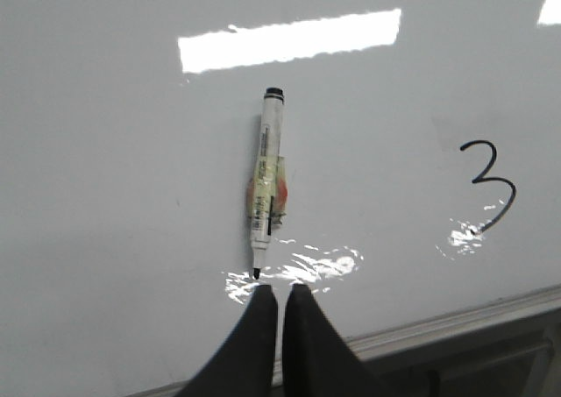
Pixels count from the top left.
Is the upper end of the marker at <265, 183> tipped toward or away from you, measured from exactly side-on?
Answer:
away
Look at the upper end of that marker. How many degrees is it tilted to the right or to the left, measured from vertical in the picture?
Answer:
6 deg right
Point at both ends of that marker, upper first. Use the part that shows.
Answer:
<275, 87> and <255, 278>
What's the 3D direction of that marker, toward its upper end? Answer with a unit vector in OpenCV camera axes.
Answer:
[0.10, -0.99, 0.11]
